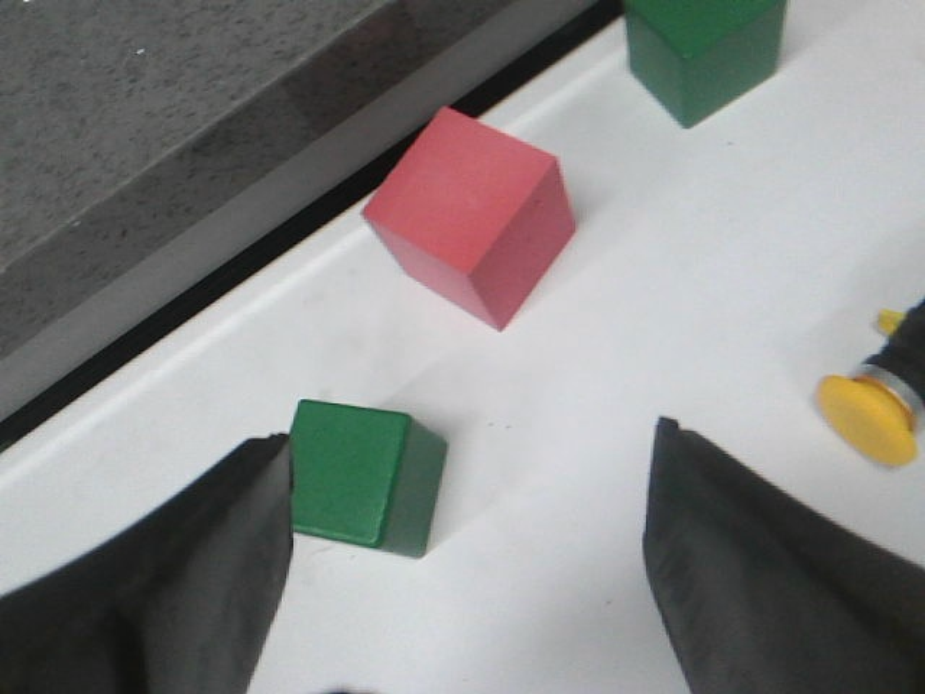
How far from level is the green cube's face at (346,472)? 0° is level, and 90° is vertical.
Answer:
0 degrees
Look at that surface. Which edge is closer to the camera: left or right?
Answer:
the right edge
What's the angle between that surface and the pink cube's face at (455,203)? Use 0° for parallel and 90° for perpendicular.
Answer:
1 degree
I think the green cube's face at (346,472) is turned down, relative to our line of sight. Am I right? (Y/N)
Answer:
N
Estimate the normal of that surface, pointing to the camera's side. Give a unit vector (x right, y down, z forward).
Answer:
[-0.29, -0.33, -0.90]
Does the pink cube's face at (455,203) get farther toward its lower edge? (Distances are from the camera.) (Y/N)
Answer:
N
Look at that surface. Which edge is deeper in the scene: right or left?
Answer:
the left edge
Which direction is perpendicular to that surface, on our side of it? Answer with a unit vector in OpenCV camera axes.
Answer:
[-0.29, -0.31, -0.91]
